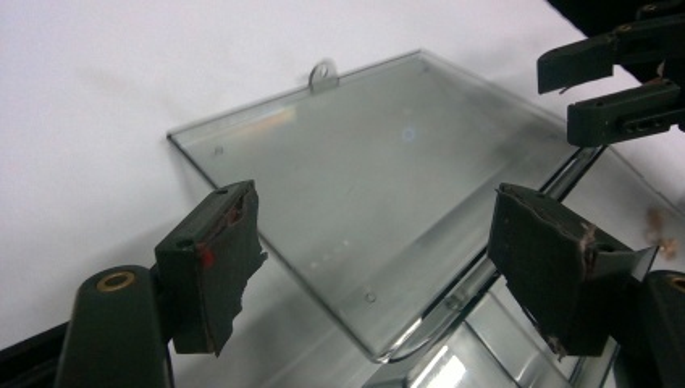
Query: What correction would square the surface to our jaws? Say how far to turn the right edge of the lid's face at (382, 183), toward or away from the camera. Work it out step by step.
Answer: Normal (right, down, forward): x=0.33, y=-0.50, z=-0.80
Line between the fingertips: x=1.00, y=0.00, z=0.00
Result: turn it toward the camera by 19 degrees
